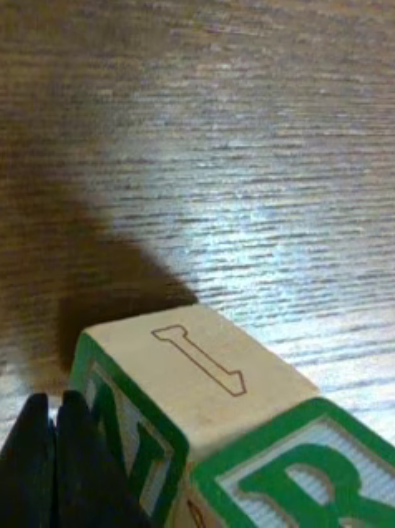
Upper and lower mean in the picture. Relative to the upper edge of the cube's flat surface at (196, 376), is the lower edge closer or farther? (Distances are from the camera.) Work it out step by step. Normal (right, down, forward): [0.20, -0.89, -0.41]
Result: Closer.
